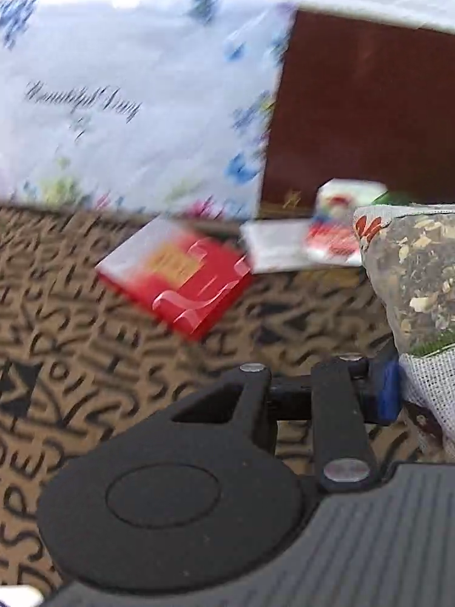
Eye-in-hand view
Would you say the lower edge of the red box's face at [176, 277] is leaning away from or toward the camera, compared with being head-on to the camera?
toward
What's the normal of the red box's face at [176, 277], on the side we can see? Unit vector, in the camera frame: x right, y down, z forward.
(-0.06, -0.68, -0.73)
